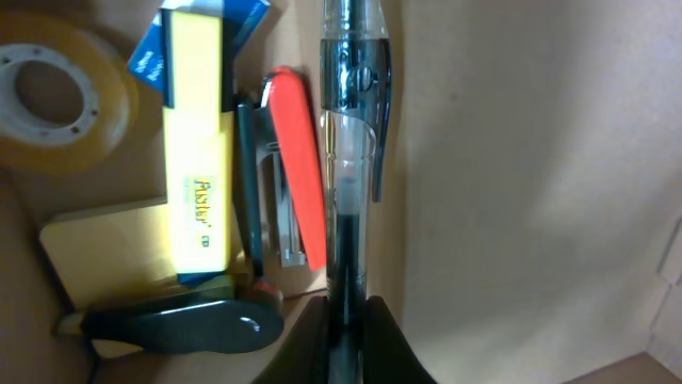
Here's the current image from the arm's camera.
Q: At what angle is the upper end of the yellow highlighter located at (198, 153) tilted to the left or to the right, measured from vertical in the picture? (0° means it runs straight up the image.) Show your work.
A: Ends: upper (194, 13); lower (204, 283)
Result: 2 deg to the left
